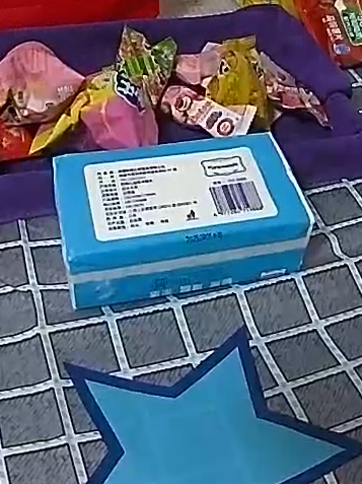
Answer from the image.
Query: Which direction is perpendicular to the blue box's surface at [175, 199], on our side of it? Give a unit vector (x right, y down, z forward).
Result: [0.06, -0.61, -0.79]
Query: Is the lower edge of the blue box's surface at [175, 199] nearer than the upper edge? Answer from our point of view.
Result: Yep.
